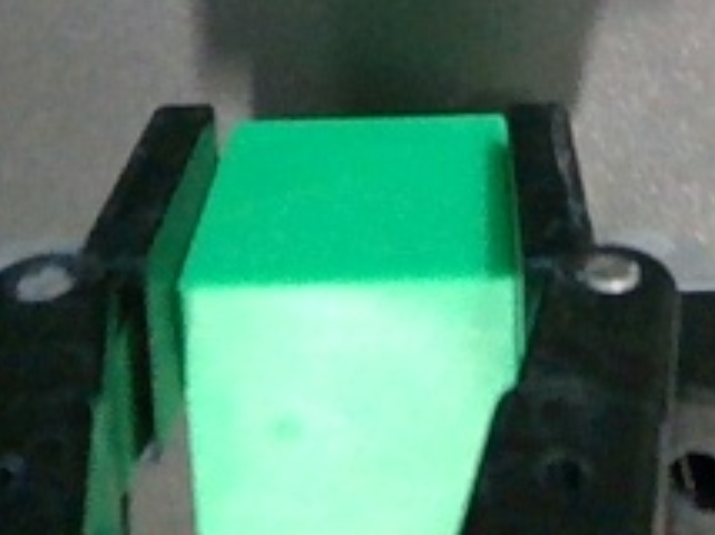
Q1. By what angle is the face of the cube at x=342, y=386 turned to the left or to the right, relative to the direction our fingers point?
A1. 2° right

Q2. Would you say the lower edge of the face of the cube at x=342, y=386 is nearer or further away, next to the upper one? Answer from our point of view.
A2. further away

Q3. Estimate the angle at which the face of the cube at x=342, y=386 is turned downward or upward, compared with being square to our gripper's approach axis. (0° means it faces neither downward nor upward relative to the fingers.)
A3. 2° down

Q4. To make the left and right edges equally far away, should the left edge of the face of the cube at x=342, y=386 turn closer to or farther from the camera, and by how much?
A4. turn it 2° closer to the camera

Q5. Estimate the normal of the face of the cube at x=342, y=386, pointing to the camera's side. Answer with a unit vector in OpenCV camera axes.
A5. [-0.03, 0.48, -0.87]

